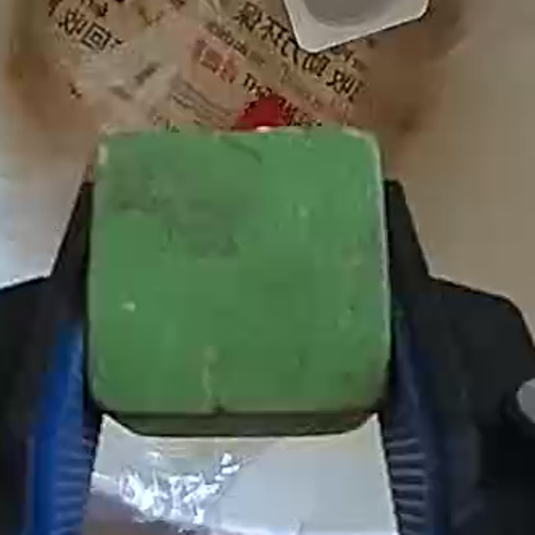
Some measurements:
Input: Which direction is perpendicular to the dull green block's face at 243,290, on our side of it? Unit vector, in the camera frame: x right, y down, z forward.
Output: x=-0.04, y=-0.20, z=-0.98
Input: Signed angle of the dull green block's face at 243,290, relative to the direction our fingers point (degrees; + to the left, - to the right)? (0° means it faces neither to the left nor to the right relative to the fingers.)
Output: 6
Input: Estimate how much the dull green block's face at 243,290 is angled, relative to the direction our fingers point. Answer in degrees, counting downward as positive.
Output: -44
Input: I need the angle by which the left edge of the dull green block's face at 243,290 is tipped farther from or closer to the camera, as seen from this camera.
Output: farther from the camera by 4 degrees
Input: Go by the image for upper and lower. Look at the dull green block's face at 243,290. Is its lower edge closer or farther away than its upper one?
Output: closer
